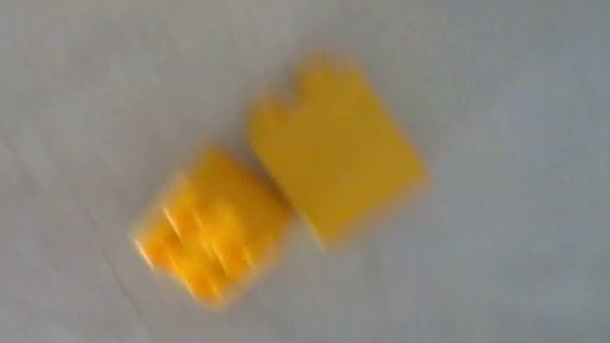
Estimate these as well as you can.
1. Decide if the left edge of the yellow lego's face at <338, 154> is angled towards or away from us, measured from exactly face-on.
towards
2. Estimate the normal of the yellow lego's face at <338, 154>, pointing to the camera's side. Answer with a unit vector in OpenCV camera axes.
x=0.16, y=0.07, z=-0.98
